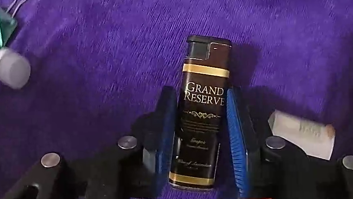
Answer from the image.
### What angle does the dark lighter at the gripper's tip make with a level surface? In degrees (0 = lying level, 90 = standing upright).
8°

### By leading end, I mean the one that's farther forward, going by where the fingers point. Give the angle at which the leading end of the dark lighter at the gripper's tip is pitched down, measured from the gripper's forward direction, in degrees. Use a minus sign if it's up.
-58

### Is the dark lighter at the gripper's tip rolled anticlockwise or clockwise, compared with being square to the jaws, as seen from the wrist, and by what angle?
clockwise by 8°

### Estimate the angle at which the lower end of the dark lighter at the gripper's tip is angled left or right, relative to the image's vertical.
left by 7°

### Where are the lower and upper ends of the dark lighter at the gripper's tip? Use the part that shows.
x=190, y=190 and x=209, y=36

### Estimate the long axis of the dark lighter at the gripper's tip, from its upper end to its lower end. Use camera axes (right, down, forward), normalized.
[-0.13, 0.99, -0.01]

